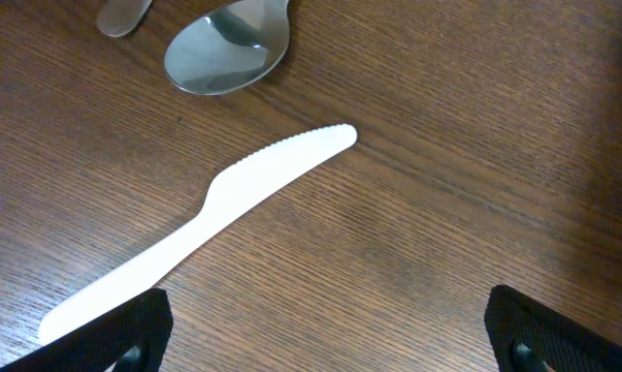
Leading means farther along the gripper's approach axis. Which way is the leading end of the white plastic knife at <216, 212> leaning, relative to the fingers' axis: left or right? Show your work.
Ends: right <345, 115>; left <41, 344>
Axis, left to right (right, down, forward): x=0.80, y=-0.60, z=-0.03
Fingers: x=0.06, y=-0.44, z=0.90
Result: Right
